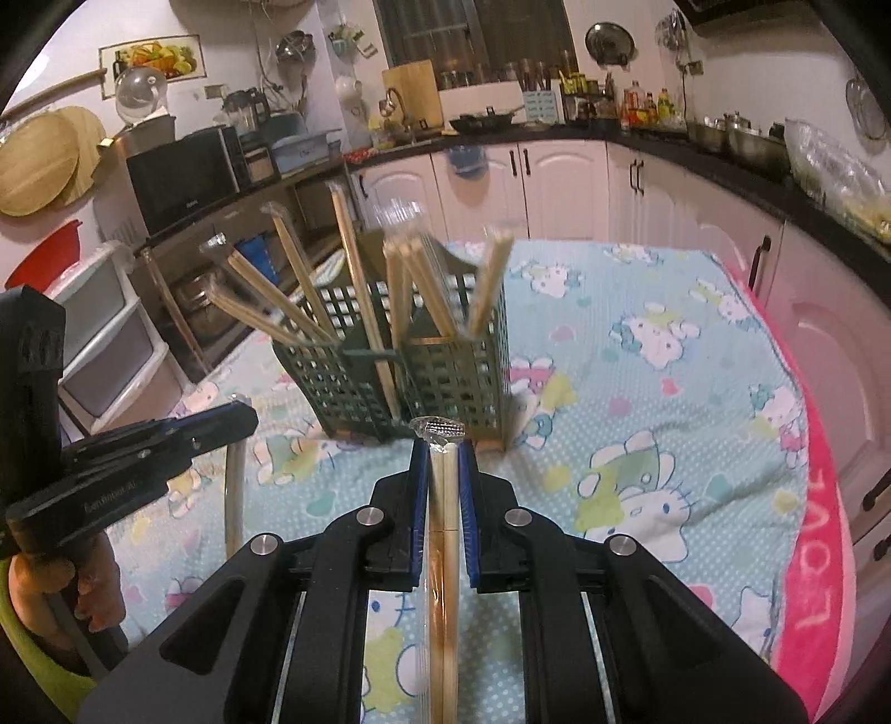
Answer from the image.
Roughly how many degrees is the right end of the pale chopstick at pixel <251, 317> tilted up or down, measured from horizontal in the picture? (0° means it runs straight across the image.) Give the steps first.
Ends: right <301, 346>; left <202, 287>
Result: 31 deg down
